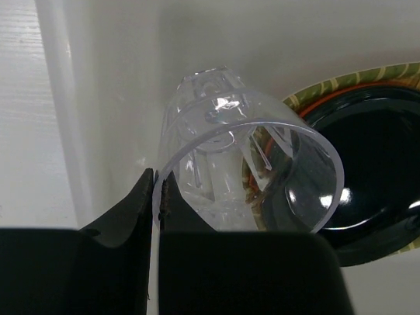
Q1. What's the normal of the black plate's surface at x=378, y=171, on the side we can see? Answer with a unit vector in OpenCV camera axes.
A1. x=0.12, y=0.43, z=-0.89

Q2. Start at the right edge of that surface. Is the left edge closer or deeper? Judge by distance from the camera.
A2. Closer

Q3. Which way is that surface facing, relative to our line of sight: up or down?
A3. Down

